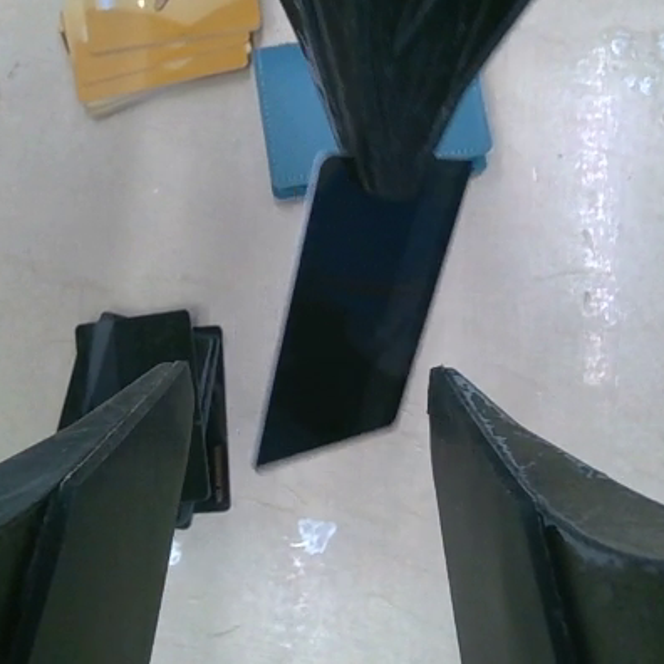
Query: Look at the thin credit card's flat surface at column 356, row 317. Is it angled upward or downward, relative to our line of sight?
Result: downward
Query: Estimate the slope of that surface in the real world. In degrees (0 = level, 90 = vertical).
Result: 46 degrees
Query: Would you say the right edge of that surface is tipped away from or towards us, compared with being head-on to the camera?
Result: away from us
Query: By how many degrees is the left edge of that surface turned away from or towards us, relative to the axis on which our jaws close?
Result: 30 degrees towards us
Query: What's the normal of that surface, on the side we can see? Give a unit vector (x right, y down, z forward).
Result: x=0.50, y=0.43, z=-0.75
